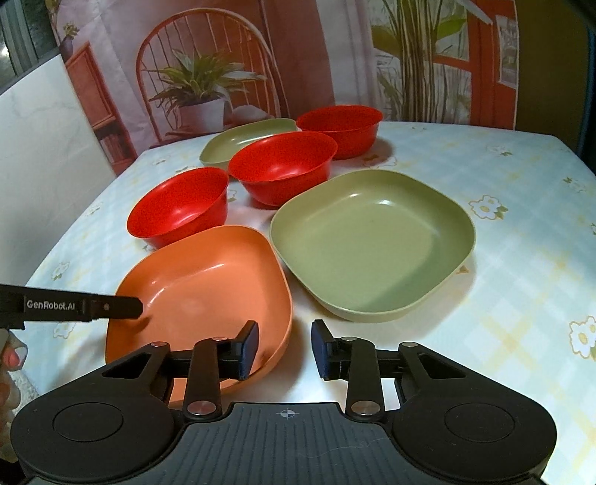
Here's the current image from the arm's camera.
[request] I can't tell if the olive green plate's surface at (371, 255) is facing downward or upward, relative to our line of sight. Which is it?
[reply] Up
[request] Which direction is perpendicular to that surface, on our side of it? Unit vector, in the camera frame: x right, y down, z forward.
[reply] x=-0.20, y=-0.68, z=-0.70
